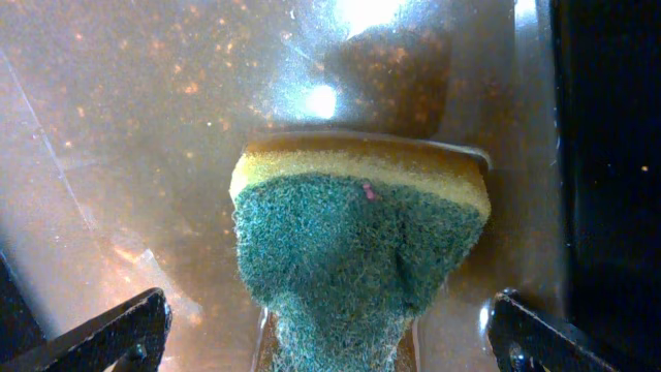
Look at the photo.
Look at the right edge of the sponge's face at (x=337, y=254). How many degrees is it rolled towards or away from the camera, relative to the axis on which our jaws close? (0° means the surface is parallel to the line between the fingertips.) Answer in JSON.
{"direction": "towards", "degrees": 6}
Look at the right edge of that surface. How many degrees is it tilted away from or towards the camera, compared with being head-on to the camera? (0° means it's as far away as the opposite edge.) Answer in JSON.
{"direction": "towards", "degrees": 5}
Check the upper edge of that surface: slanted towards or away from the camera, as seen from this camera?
Towards.
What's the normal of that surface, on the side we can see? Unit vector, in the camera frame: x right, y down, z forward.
(-0.10, 0.27, -0.96)
